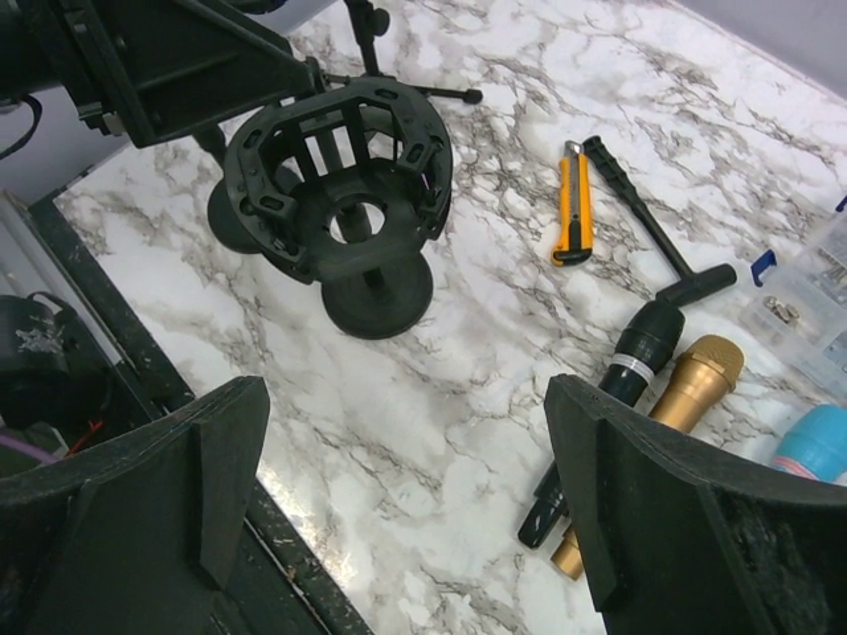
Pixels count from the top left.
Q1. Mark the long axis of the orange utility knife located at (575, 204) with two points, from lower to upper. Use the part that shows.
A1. (575, 265) and (574, 141)

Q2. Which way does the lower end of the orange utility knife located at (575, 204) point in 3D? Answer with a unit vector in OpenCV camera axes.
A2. (-0.11, 0.92, -0.38)

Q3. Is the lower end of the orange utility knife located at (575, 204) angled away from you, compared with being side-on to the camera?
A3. no

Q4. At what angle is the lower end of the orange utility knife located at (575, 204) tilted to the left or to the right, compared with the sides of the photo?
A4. to the right by 1°

